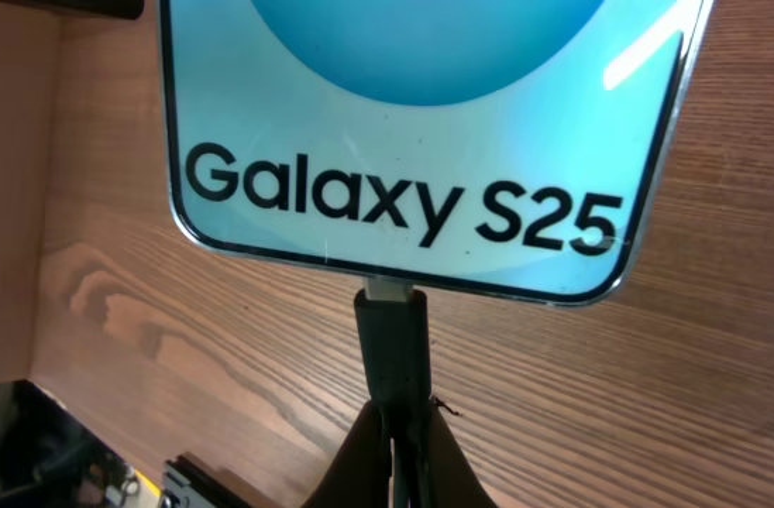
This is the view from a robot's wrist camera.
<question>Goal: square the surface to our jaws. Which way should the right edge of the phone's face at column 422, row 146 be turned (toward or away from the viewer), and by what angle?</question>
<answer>turn it 8° away from the viewer</answer>
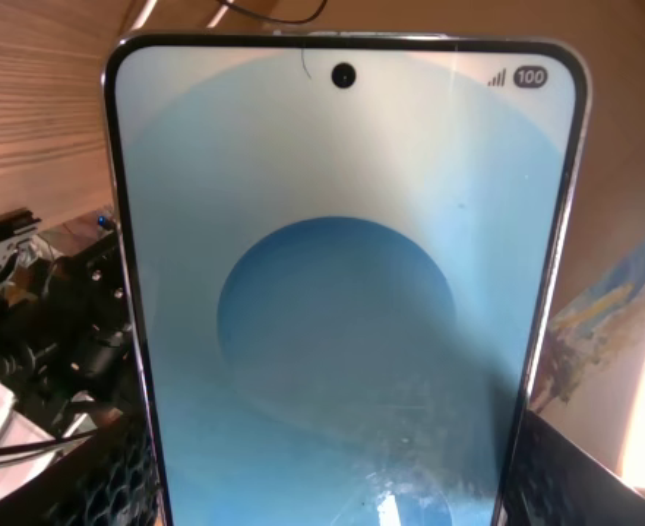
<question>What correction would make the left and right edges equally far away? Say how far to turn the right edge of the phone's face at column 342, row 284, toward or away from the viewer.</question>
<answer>0°</answer>
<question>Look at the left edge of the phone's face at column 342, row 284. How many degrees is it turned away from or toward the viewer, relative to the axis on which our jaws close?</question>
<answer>1° away</answer>
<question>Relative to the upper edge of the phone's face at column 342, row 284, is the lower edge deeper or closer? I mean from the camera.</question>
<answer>deeper</answer>
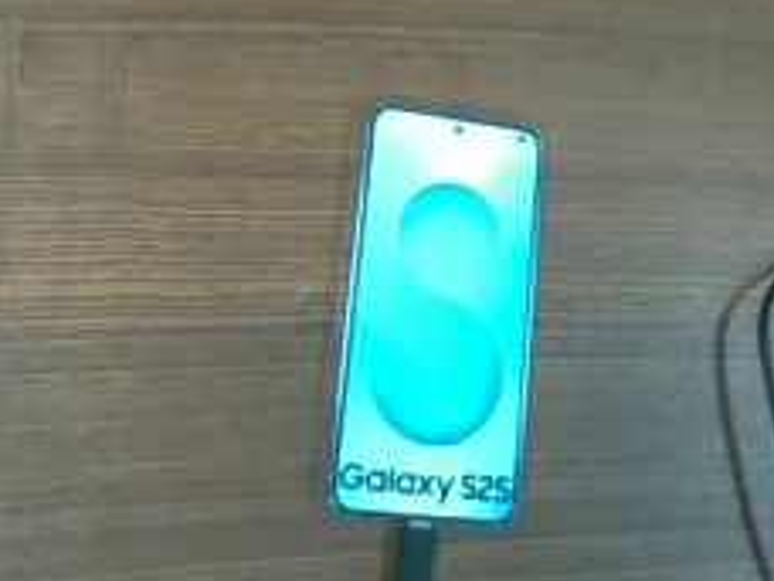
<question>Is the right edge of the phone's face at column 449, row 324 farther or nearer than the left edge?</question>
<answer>farther</answer>
